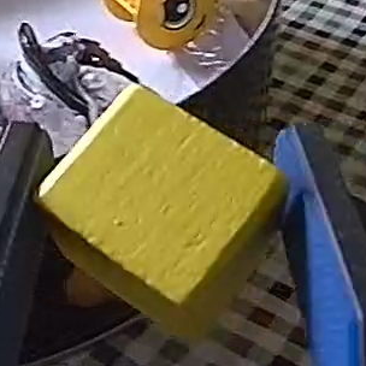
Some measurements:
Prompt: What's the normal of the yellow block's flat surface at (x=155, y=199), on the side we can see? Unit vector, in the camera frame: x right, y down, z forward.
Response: x=-0.02, y=-0.39, z=-0.92

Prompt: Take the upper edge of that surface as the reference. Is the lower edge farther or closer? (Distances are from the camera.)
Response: closer

